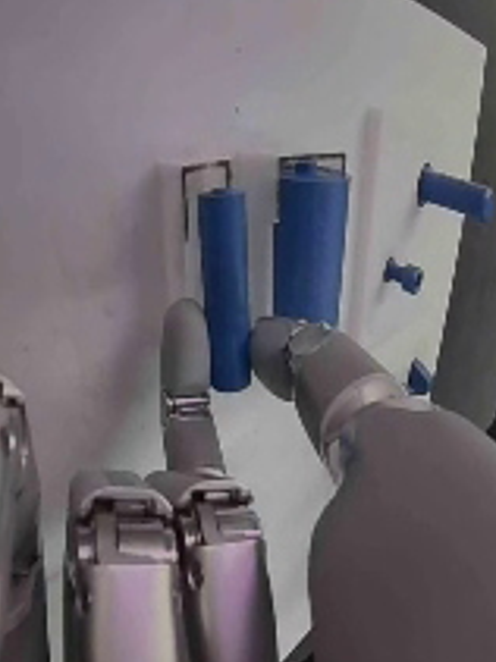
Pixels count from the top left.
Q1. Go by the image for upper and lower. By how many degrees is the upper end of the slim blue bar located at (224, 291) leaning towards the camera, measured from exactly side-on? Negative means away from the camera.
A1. 18

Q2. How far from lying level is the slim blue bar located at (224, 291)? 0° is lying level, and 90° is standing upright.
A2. 3°

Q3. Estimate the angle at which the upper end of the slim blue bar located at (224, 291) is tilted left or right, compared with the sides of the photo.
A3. Left by 3°

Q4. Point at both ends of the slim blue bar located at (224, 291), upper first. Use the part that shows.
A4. (219, 189) and (230, 391)

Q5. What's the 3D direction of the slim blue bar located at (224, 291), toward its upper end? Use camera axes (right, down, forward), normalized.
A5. (-0.04, -0.92, -0.38)

